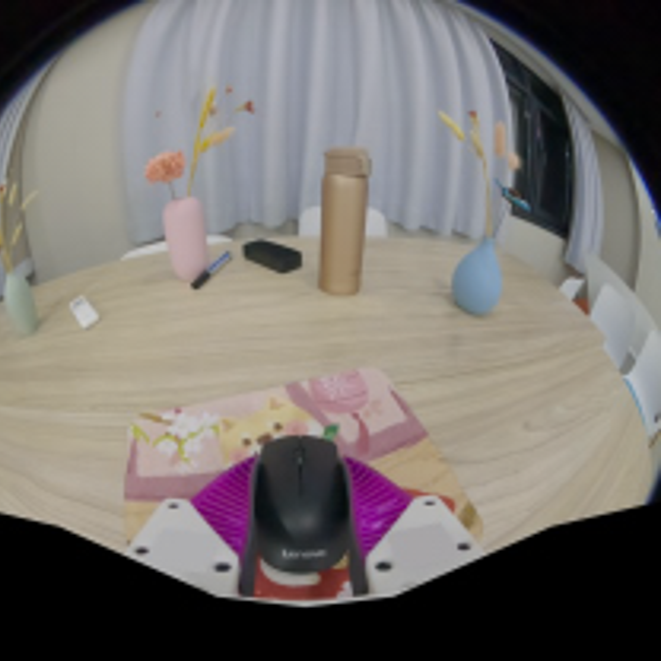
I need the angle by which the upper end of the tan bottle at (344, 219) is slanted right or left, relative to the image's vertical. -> Right by 4°.
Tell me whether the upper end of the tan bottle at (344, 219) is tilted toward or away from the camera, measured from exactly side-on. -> Toward the camera.
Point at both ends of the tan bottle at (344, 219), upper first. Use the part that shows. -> (348, 146) and (338, 294)
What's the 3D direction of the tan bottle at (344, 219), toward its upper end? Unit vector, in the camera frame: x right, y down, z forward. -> (0.07, -0.80, -0.59)
